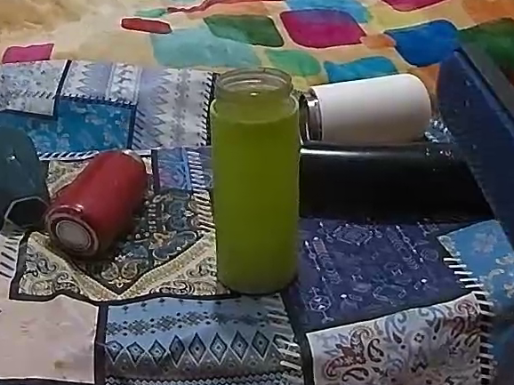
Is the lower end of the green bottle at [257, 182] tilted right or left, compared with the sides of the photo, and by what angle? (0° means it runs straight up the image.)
0 degrees
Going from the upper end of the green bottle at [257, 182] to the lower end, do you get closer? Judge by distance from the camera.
no
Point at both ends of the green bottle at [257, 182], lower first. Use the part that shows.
[257, 293] and [257, 69]
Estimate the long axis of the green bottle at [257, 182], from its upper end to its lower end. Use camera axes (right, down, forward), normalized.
(0.01, 0.86, 0.51)
